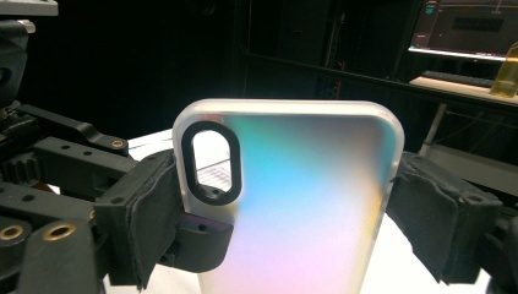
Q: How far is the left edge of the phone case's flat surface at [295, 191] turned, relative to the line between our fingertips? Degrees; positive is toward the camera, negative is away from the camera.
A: -2
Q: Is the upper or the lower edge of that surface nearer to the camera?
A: upper
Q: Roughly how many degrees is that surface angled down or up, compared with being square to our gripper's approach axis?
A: 6° down
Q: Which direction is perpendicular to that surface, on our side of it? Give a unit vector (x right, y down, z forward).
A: (-0.03, 0.41, -0.91)
